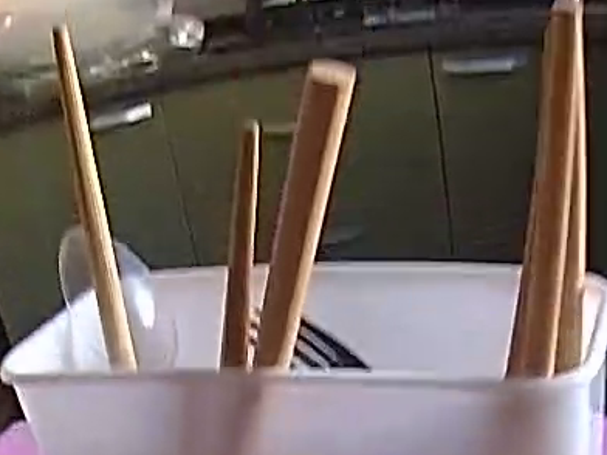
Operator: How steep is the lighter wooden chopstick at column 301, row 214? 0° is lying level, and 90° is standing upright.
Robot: 66 degrees.
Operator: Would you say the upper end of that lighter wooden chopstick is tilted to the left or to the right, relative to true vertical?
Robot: Right.
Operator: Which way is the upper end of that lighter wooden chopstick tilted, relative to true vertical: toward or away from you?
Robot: Toward.
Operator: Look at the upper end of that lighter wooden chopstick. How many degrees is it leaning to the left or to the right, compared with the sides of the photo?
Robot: 12 degrees right.
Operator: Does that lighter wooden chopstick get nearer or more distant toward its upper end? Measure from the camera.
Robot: Nearer.
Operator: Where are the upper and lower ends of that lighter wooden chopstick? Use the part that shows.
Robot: column 334, row 60 and column 270, row 370
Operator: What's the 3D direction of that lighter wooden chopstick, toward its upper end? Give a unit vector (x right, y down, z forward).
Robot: x=0.17, y=-0.84, z=-0.52
